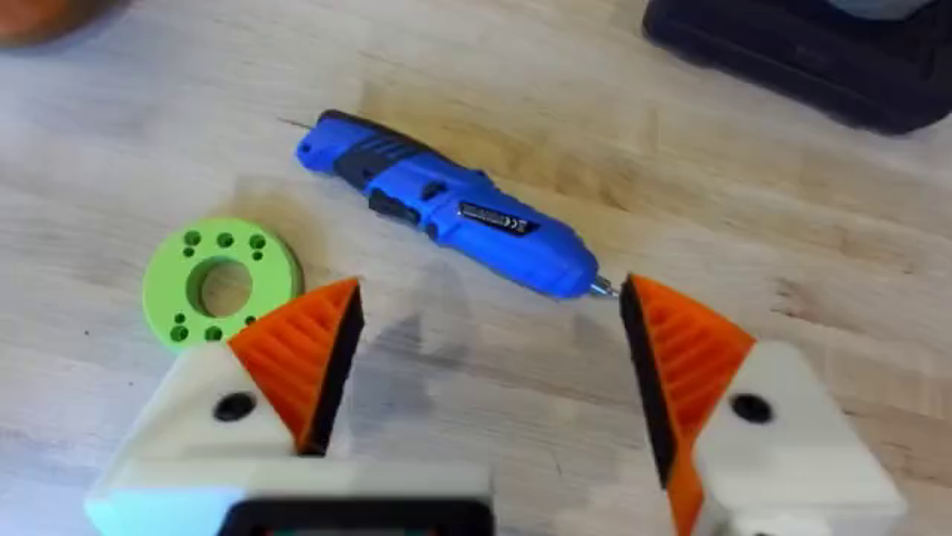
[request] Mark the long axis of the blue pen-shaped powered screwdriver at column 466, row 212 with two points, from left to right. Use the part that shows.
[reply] column 310, row 123 and column 615, row 297
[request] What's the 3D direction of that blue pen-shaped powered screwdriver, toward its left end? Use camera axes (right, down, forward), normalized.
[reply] x=-0.87, y=-0.50, z=0.06
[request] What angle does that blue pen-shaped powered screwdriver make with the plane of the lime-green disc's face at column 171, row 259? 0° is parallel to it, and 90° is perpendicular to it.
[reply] 4°
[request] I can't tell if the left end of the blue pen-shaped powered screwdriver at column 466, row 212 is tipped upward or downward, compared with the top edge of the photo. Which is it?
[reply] upward
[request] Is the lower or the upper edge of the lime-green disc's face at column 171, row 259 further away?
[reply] the upper edge
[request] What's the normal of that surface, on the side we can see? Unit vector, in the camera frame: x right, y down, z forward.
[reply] x=0.11, y=-0.18, z=-0.98
